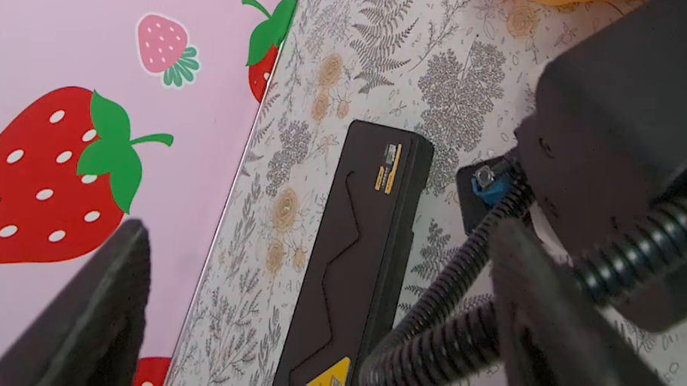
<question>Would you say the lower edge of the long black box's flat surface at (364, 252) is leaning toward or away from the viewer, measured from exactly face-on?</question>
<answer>Toward the viewer.</answer>
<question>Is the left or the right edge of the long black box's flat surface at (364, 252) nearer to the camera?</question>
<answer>The right edge.</answer>
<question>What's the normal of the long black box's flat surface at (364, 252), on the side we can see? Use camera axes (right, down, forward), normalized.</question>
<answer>(-0.69, -0.23, -0.68)</answer>
